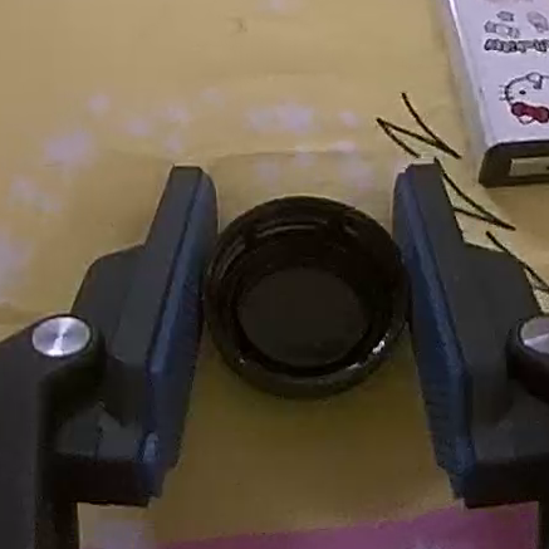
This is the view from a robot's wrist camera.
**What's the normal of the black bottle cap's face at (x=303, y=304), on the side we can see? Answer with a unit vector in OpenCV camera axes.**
(-0.10, -0.06, -0.99)

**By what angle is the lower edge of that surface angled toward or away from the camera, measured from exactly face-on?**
toward by 1°

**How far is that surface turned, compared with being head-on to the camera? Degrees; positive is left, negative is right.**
4

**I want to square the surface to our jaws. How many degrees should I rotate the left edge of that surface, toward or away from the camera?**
turn it toward the camera by 4°

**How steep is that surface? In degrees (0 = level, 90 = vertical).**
24°

